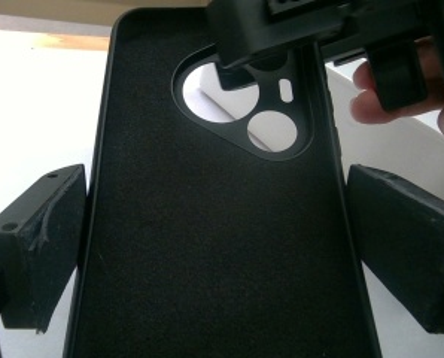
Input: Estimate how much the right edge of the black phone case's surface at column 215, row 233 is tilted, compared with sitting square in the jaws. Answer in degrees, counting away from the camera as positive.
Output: -1
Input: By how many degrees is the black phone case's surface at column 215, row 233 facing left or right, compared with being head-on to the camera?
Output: 5 deg right
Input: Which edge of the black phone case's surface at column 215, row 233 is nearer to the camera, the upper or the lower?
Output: Lower
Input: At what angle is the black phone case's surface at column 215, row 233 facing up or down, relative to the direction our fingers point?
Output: 42 deg up
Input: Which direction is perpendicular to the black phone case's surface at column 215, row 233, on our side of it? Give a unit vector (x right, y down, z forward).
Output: x=0.10, y=-0.41, z=-0.90
